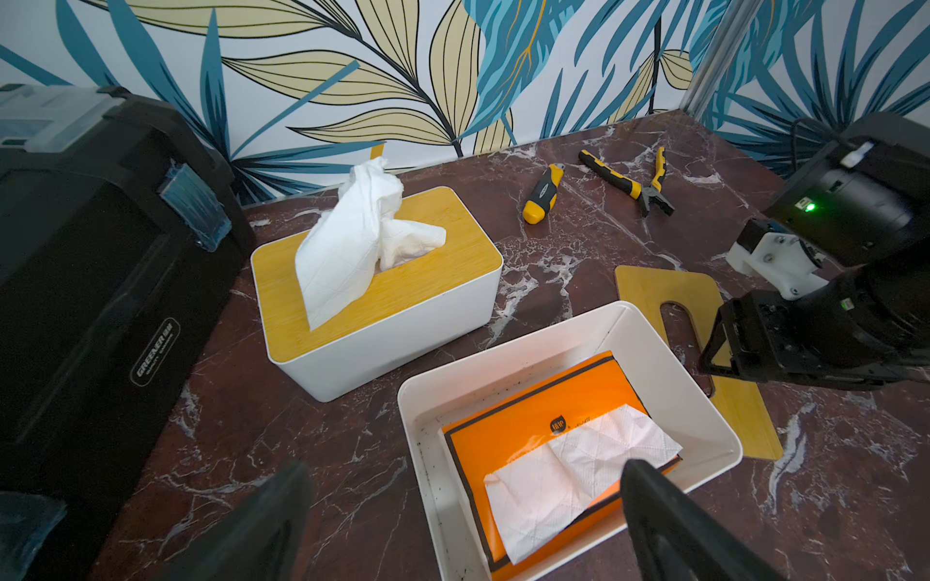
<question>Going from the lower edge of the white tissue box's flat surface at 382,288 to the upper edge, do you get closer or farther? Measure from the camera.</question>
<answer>Farther.</answer>
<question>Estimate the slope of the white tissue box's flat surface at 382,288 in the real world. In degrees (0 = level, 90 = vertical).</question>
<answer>1°.</answer>
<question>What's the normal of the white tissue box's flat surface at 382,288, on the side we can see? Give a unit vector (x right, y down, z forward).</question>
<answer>x=0.03, y=-0.59, z=-0.81</answer>
